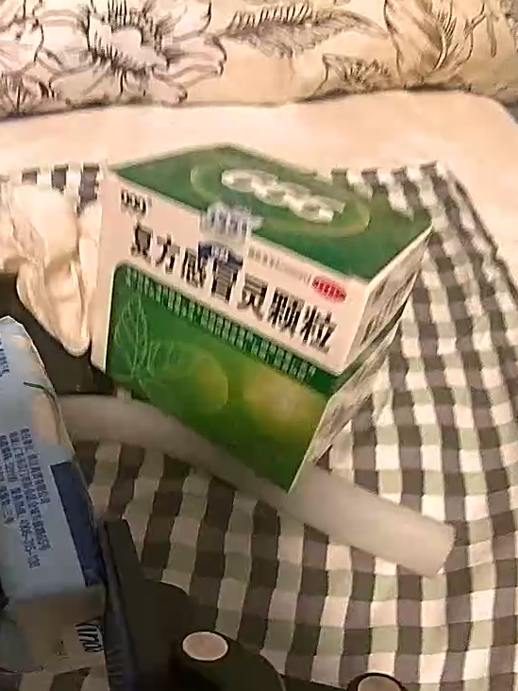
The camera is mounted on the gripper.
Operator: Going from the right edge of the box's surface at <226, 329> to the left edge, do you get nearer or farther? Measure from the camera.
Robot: Farther
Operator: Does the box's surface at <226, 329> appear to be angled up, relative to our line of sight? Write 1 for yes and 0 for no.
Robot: 0
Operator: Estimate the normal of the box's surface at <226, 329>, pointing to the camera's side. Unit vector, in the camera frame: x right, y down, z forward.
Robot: x=-0.49, y=0.38, z=-0.78
